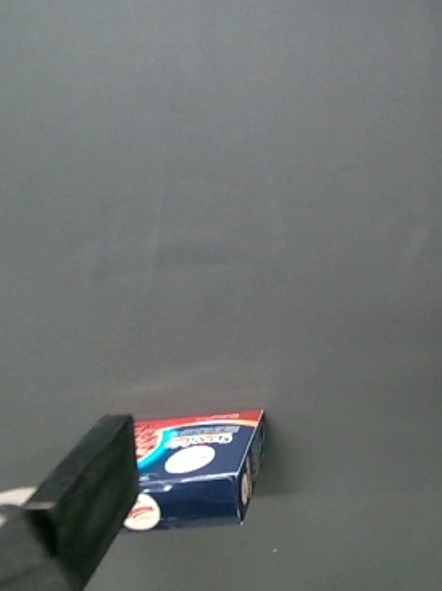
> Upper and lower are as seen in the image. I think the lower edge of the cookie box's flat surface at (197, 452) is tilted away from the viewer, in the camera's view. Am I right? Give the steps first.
Normal (right, down, forward): (-0.14, -0.97, -0.22)
Result: No.
